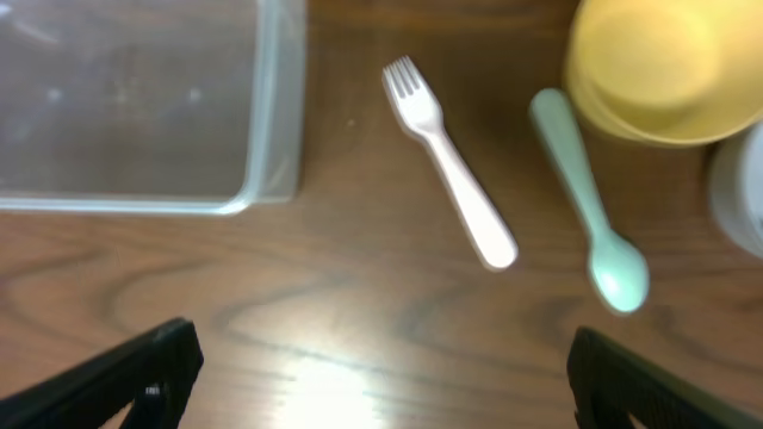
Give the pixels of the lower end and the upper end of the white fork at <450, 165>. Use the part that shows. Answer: <508, 266> and <391, 64>
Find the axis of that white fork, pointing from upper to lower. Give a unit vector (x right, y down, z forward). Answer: [0.48, 0.87, -0.08]
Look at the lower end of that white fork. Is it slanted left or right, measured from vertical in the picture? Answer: right
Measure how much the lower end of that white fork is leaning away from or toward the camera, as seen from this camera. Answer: toward the camera by 6 degrees
